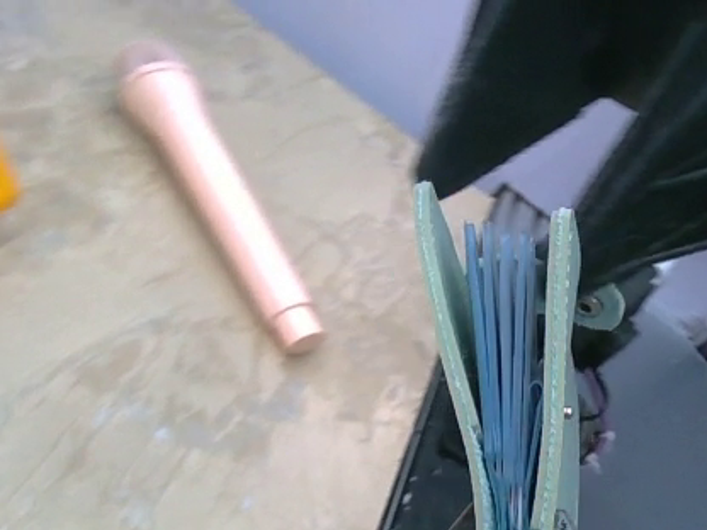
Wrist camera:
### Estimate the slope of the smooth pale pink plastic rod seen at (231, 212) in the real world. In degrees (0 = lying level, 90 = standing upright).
4 deg

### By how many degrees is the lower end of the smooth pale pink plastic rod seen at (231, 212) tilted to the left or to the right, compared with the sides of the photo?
Right by 31 deg

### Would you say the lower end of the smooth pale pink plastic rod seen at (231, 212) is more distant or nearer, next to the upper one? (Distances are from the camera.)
Nearer

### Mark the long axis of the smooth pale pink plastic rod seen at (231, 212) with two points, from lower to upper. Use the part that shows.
(312, 348) and (130, 44)

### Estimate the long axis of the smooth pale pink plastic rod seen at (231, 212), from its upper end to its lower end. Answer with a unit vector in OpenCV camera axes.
x=0.46, y=0.77, z=-0.44

